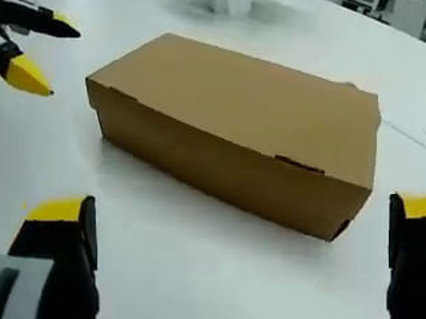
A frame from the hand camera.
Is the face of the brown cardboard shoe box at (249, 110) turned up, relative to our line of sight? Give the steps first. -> Normal (right, down, forward): x=0.04, y=-0.68, z=-0.73
Result: Yes
